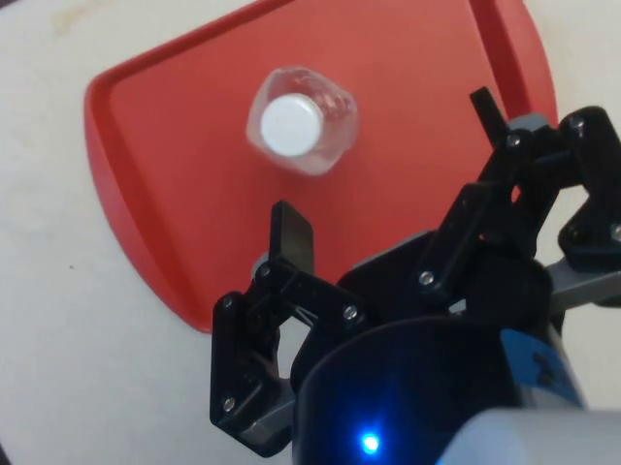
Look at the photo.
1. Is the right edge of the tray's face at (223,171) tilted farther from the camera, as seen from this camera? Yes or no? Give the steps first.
Normal (right, down, forward): x=-0.09, y=0.21, z=-0.97
Result: No.
